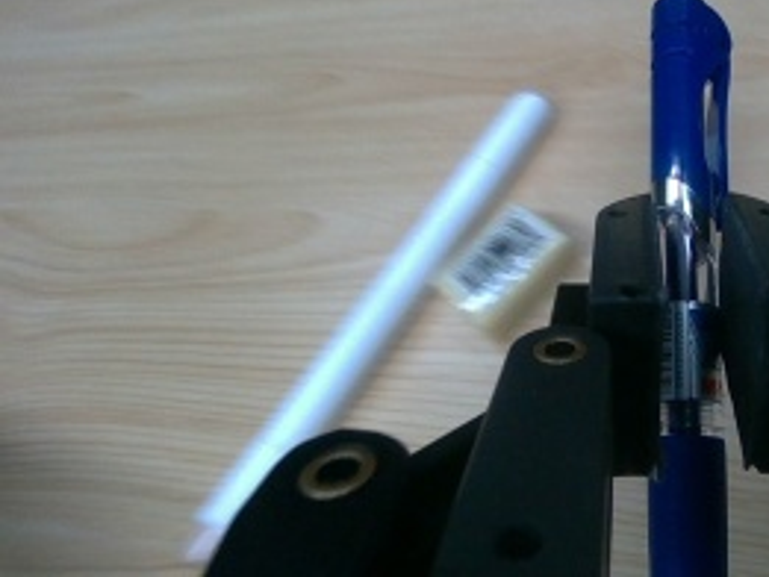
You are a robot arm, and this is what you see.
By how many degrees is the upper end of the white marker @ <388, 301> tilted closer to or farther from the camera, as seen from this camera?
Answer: 7 degrees farther
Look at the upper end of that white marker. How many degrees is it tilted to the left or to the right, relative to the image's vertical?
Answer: 37 degrees right
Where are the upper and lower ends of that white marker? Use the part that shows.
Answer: <543, 97> and <191, 560>
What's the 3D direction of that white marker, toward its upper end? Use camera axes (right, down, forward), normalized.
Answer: [0.58, -0.81, 0.12]
